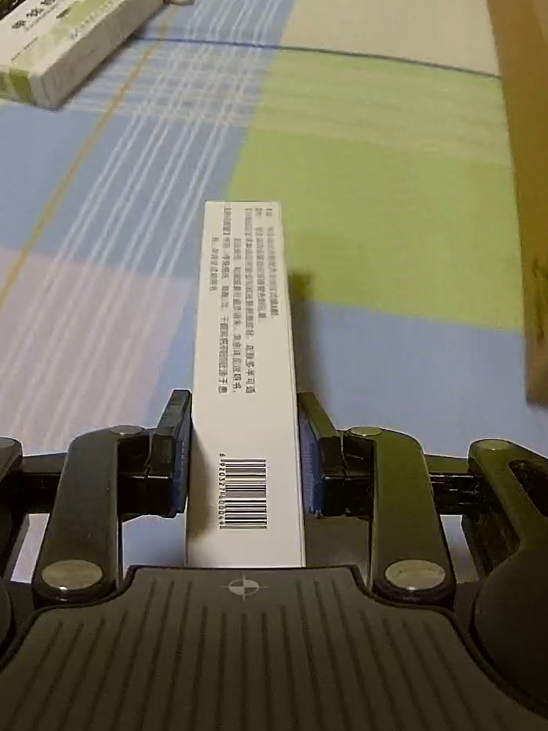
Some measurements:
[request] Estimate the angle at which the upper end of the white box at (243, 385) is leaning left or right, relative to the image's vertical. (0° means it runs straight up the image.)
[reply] 2 degrees left.
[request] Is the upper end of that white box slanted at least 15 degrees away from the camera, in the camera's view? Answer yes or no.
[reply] Yes.
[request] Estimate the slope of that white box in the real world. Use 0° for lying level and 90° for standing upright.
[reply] 7 degrees.
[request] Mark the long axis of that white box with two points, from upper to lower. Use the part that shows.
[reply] (237, 201) and (249, 568)
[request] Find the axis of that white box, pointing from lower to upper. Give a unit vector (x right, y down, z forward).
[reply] x=-0.06, y=-0.83, z=0.55
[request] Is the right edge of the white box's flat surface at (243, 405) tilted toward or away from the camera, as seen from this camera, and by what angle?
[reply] 0 degrees.
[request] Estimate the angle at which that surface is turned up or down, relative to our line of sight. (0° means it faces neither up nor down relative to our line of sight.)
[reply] 30 degrees up.
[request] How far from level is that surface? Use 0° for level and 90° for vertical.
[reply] 8 degrees.
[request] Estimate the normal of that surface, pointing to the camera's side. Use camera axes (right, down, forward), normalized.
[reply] x=0.04, y=-0.56, z=-0.83
